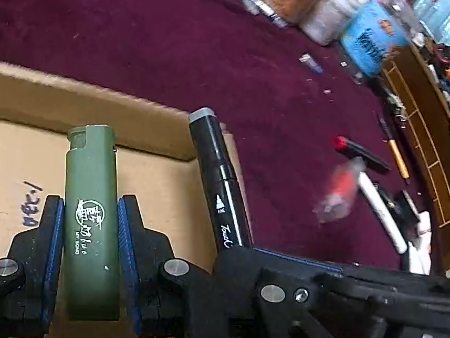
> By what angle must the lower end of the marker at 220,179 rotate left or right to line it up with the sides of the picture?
Turn it left by 14 deg.
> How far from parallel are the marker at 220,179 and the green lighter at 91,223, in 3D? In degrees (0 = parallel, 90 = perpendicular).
7 deg.
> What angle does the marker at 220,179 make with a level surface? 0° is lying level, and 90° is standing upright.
3 deg.
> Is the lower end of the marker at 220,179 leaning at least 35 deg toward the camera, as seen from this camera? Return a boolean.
False
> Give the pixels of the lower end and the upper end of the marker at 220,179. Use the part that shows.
236,251 and 199,108
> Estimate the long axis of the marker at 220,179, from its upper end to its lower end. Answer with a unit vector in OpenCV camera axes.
x=0.27, y=0.93, z=-0.24
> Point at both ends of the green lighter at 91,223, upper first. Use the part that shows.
90,124 and 92,321
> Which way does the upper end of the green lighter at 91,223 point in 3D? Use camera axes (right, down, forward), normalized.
x=-0.19, y=-0.92, z=0.35
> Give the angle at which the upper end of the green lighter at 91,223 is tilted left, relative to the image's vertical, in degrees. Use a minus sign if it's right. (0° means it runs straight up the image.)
1
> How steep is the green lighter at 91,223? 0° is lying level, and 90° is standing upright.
1 deg.
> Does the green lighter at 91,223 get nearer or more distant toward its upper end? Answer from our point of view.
More distant.
